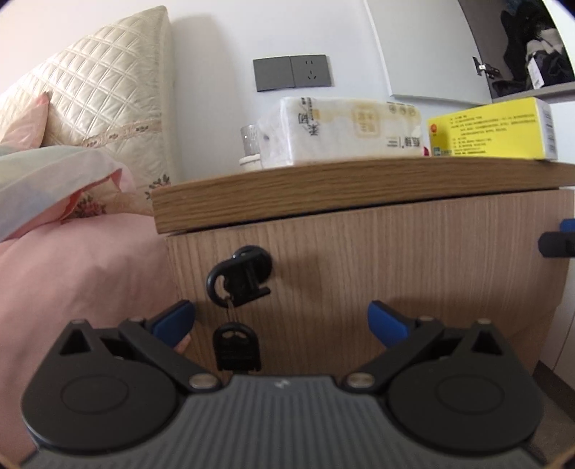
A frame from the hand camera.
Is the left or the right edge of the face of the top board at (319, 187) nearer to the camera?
Left.
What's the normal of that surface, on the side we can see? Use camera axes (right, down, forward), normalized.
x=0.09, y=0.24, z=-0.97
